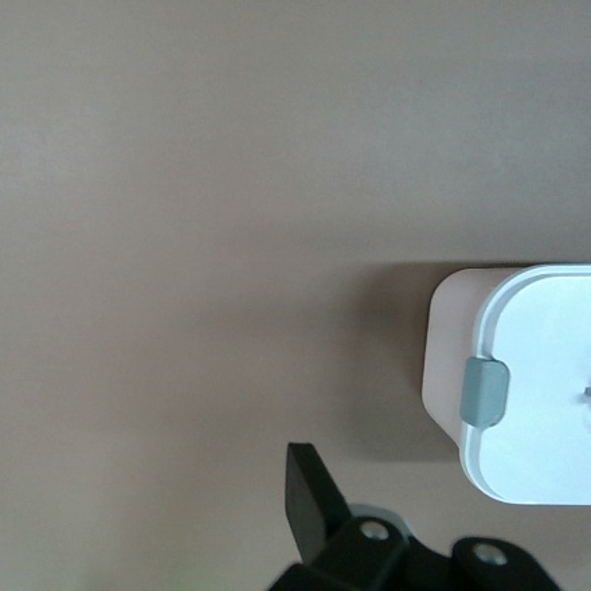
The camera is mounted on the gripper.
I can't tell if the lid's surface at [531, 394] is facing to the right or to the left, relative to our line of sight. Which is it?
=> to the right
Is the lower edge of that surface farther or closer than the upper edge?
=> farther
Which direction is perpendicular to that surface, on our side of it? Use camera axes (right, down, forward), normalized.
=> (0.27, 0.23, -0.94)
